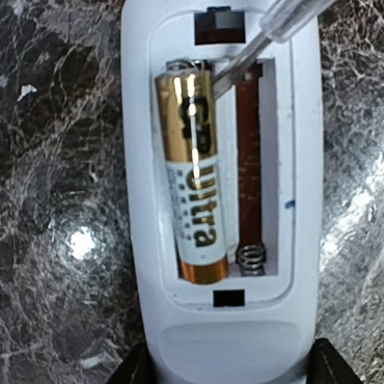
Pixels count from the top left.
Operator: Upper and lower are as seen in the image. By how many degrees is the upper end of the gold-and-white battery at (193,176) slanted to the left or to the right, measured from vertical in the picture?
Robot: 6° left.
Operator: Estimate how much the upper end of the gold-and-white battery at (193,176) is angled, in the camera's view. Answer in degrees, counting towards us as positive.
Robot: 19
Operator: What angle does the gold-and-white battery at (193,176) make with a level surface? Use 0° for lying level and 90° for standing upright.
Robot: 9°.
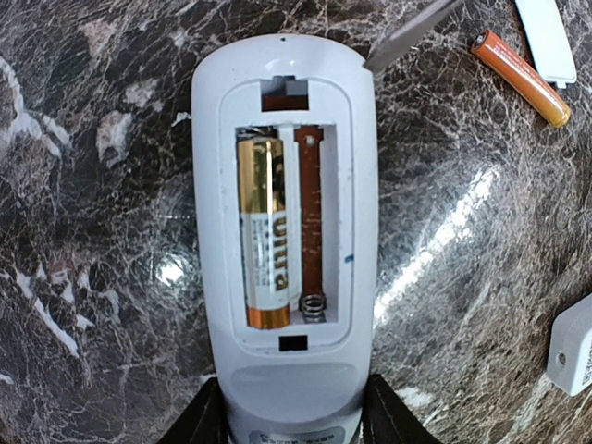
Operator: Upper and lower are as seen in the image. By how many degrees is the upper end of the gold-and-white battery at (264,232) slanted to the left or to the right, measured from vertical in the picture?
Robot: 3° left.
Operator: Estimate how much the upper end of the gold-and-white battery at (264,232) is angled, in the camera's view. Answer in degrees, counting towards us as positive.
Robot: 13
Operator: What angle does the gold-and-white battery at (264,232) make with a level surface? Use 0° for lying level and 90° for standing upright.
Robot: 2°.
